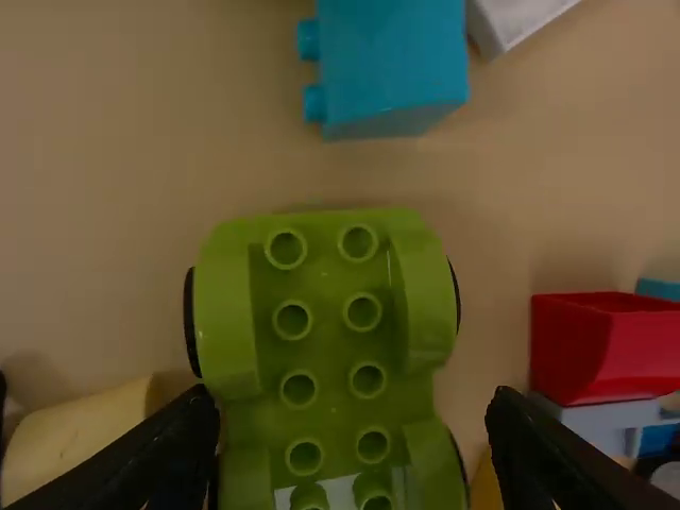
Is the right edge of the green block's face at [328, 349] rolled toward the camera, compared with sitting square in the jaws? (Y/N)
N
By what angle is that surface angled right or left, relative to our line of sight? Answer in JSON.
{"direction": "right", "degrees": 7}
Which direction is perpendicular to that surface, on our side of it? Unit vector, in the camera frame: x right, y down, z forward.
x=0.14, y=0.04, z=-0.99
